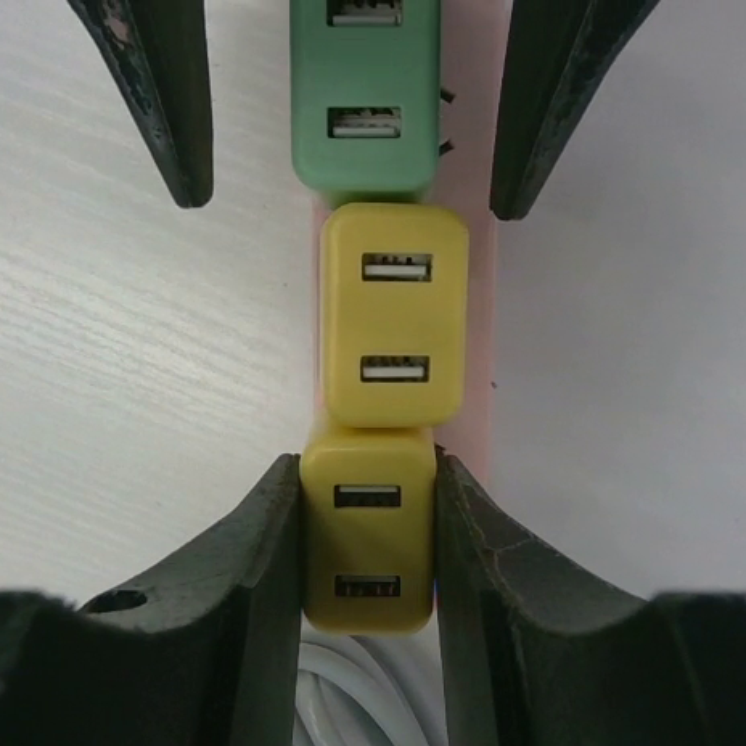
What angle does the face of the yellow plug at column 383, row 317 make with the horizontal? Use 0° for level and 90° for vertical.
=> 1°.
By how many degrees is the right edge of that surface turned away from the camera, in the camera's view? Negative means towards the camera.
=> 3
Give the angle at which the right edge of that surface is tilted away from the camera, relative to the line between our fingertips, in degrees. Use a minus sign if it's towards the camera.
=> 2
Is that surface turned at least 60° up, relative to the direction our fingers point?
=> No.
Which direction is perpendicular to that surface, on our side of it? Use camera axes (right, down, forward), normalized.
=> [0.03, 0.15, -0.99]
